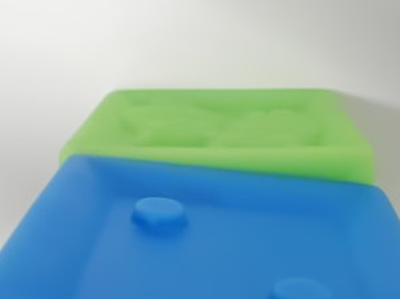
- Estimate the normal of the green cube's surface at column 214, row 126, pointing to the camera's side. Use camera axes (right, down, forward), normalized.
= (0.02, -0.95, -0.30)
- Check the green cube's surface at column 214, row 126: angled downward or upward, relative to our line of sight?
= up
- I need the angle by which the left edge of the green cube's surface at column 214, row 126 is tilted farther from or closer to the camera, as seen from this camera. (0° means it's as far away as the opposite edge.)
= closer by 5 degrees
